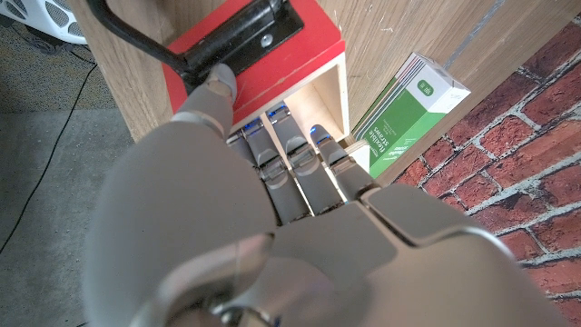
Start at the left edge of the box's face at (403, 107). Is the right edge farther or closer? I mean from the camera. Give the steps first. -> Normal (right, down, forward): [-0.83, 0.14, -0.54]
Result: closer
